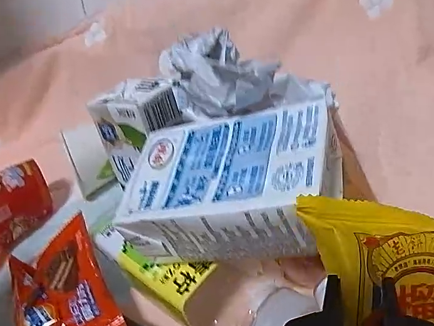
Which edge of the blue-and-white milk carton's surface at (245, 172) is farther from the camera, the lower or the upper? upper
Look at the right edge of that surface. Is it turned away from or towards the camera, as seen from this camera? towards
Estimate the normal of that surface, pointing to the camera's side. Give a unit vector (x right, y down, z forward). (-0.42, -0.67, -0.61)
